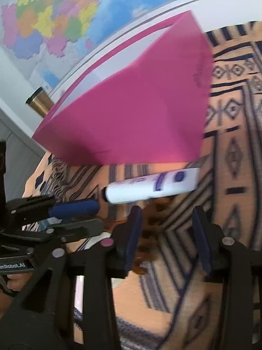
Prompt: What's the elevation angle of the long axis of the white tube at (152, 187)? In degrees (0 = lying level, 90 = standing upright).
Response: 6°.

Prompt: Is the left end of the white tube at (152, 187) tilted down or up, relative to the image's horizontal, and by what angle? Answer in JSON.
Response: {"direction": "down", "degrees": 11}

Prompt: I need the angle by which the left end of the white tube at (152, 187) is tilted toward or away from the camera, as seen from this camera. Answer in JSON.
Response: {"direction": "away", "degrees": 26}

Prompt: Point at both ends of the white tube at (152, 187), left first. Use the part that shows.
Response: (103, 196) and (201, 177)

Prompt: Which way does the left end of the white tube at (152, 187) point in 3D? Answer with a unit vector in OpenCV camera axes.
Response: [-0.84, 0.20, 0.50]

